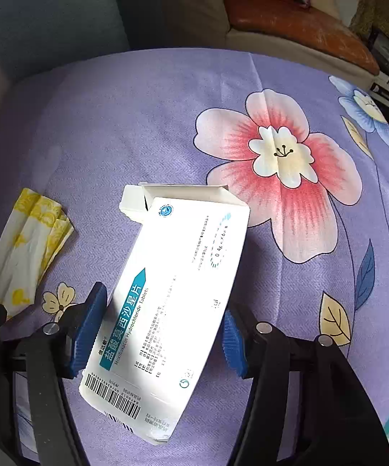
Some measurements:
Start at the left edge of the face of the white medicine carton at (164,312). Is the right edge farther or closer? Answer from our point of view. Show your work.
Normal (right, down, forward): x=-0.20, y=-0.42, z=-0.88
Result: closer
